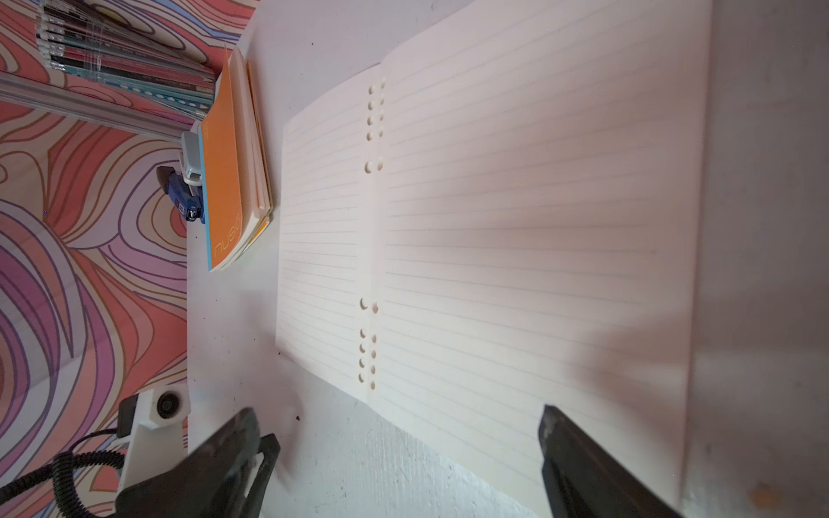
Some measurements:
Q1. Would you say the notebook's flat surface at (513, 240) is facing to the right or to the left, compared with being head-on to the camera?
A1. left

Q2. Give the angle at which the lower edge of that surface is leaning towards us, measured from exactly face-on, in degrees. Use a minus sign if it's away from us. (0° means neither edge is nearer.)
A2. 4

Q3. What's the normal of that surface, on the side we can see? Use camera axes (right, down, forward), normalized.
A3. [-0.66, -0.01, -0.75]

